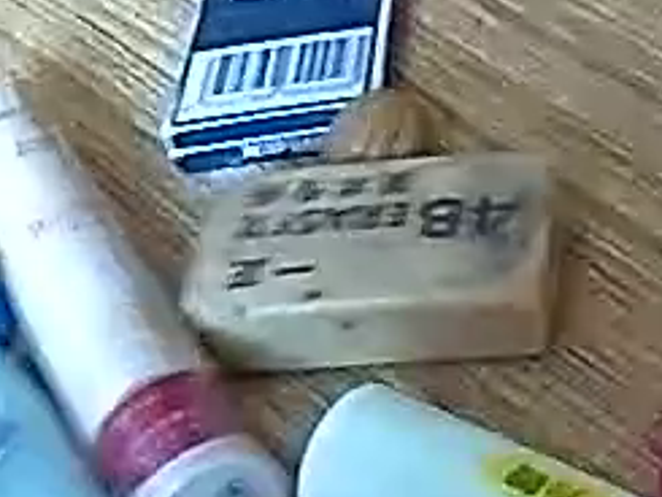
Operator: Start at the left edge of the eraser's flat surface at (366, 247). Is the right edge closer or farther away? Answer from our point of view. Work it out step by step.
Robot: Normal (right, down, forward): [-0.22, -0.74, -0.64]
Result: closer
